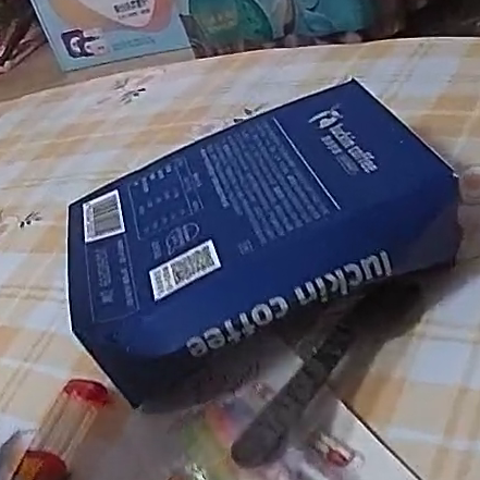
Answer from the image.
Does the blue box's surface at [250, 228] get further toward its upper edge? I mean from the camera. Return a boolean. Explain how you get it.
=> Normal (right, down, forward): x=-0.36, y=-0.74, z=-0.56
Result: true
